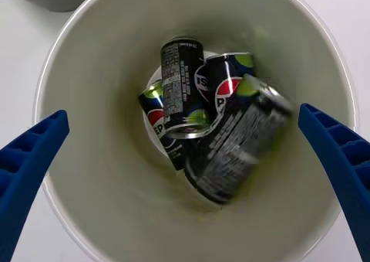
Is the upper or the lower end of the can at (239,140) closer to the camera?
upper

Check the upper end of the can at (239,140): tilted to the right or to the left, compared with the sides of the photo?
right

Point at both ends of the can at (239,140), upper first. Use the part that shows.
(276,90) and (200,192)

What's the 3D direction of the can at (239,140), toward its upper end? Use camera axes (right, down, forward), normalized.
(0.54, -0.74, -0.40)

